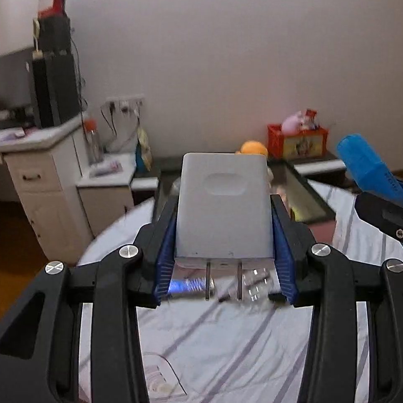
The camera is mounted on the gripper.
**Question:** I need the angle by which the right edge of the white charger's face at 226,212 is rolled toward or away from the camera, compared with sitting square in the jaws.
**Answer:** 1 degree toward

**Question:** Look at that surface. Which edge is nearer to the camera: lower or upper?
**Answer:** lower

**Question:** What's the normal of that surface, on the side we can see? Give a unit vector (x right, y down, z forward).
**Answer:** x=-0.06, y=-0.39, z=-0.92

